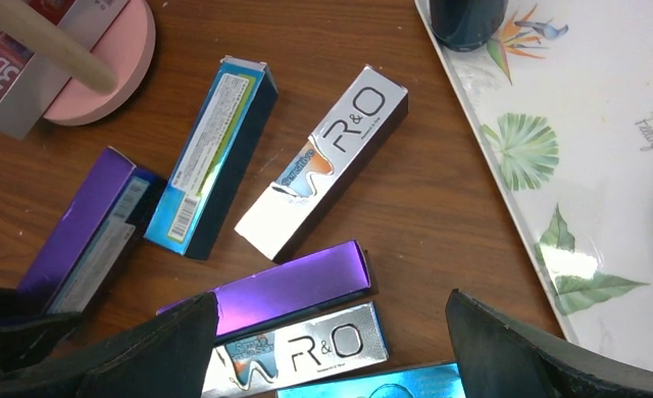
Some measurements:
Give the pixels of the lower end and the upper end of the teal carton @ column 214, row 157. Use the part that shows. column 176, row 252 and column 255, row 58
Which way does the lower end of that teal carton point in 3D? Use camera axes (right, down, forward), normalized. (-0.36, 0.92, -0.16)
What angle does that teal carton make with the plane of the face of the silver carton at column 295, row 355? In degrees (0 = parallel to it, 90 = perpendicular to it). 1 degree.
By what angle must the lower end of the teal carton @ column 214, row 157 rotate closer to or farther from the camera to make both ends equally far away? Turn it farther from the camera by 9 degrees.
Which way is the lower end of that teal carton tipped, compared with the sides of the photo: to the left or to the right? To the left.
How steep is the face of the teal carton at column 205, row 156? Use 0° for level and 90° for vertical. 1 degree.
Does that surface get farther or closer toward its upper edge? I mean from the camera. Farther.
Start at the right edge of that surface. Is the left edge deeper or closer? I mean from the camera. Deeper.
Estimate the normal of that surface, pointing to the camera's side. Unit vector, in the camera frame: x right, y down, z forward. (-0.24, -0.27, -0.93)
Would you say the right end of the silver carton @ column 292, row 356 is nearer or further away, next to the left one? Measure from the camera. Nearer.
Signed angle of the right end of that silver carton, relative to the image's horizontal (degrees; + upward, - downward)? 17
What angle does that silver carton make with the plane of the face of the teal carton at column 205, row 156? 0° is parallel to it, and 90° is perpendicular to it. 0 degrees.
